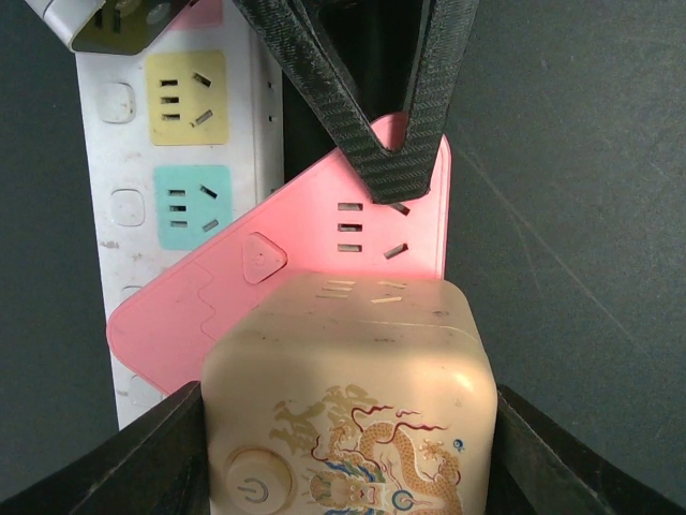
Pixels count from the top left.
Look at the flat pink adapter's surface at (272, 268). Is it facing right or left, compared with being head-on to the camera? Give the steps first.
Normal (right, down, forward): x=-0.17, y=0.21, z=-0.96
Result: left
